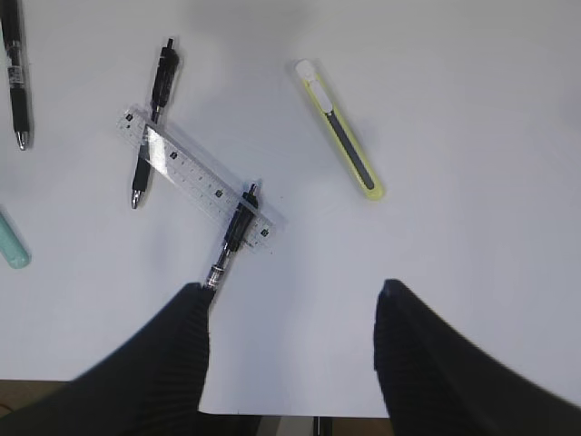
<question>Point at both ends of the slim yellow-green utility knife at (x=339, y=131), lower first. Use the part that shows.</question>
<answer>(x=378, y=199) and (x=300, y=61)</answer>
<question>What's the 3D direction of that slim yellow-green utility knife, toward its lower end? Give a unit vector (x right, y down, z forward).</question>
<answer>[0.49, 0.87, 0.00]</answer>
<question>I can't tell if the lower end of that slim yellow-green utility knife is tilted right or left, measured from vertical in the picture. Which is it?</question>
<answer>Right.</answer>
